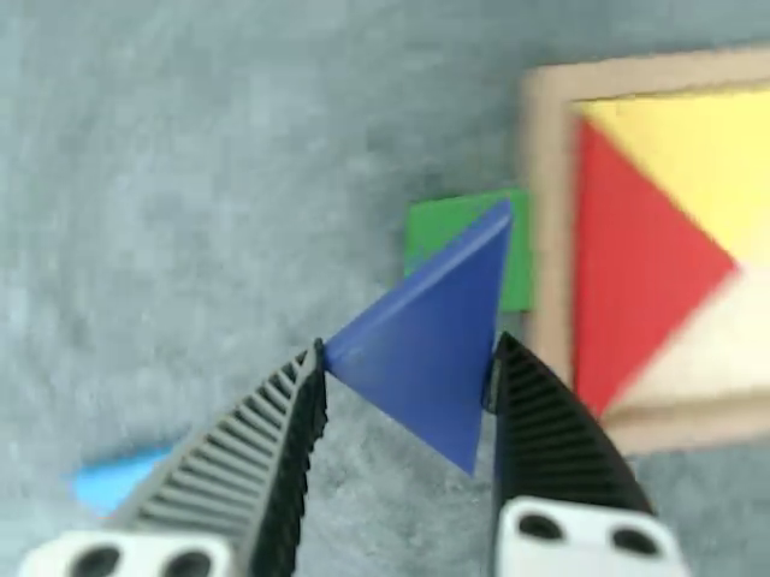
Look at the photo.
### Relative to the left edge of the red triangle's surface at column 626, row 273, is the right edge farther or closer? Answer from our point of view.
Farther.

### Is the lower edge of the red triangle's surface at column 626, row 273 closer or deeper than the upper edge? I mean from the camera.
Deeper.

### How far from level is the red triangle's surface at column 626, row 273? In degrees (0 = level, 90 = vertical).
2°.

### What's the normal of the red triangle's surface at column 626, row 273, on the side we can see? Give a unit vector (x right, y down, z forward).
(0.07, 0.24, -0.97)

